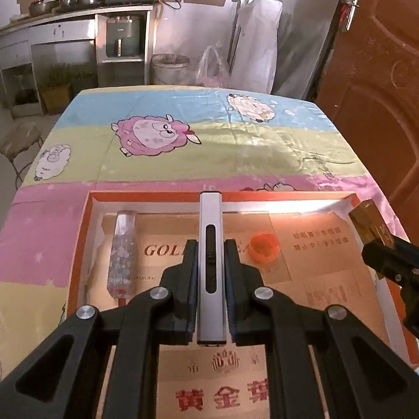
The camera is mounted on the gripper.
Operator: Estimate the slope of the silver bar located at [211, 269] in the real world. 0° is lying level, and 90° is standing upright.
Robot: 4 deg
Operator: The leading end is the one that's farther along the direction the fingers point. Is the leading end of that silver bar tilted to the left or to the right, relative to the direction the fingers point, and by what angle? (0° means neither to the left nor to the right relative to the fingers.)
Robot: 0 deg
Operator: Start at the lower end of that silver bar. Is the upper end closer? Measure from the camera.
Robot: no
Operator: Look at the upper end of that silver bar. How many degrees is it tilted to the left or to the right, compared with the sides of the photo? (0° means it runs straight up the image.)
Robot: 0 deg
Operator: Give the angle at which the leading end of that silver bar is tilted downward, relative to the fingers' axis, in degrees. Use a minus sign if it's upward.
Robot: -26
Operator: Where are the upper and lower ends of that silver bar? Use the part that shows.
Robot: [211, 192] and [211, 345]
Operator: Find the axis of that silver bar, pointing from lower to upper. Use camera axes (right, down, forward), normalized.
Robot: (0.00, -0.74, 0.67)
